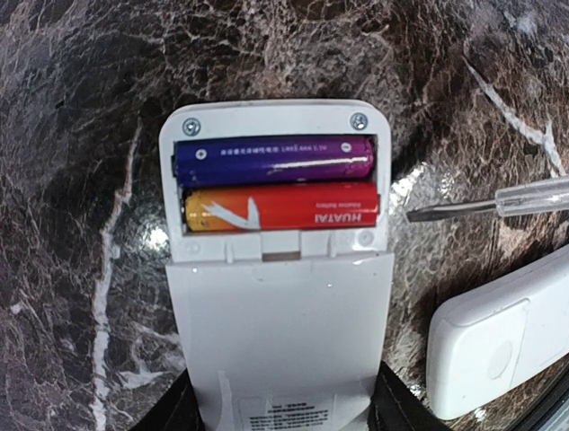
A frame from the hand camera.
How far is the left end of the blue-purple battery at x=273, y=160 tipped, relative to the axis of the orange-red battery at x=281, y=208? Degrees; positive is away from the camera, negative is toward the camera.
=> -2
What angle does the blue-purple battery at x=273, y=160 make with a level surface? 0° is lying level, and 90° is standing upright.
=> 2 deg
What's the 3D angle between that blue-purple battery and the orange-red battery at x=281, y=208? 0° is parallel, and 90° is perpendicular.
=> 3 deg
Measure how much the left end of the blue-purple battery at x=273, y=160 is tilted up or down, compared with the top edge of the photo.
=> Down by 4 deg
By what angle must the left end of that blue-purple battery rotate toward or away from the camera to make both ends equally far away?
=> Turn it away from the camera by 4 deg
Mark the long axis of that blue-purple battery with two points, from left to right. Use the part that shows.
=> x=174, y=168 and x=373, y=155
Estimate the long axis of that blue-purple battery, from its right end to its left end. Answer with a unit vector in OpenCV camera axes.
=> (-0.99, 0.08, -0.09)
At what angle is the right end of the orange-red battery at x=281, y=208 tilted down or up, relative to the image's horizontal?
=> Up by 2 deg
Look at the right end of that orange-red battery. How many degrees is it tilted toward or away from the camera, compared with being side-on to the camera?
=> Away by 3 deg
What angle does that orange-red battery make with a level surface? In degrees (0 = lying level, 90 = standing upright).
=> 1 deg
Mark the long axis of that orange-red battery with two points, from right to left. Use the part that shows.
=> x=378, y=204 and x=185, y=211
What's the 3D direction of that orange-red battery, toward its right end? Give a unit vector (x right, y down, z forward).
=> (1.00, -0.04, 0.05)
